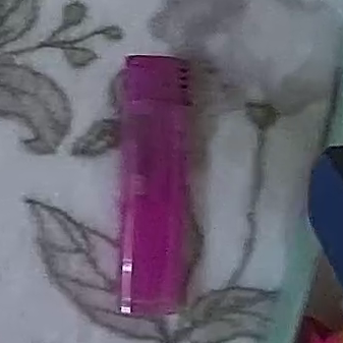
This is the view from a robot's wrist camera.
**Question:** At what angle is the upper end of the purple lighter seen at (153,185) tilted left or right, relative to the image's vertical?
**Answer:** 1° right

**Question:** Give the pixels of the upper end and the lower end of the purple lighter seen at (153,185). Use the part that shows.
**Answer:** (153,56) and (151,314)

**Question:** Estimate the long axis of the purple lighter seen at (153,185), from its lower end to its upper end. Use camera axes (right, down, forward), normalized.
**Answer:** (0.00, -1.00, 0.01)

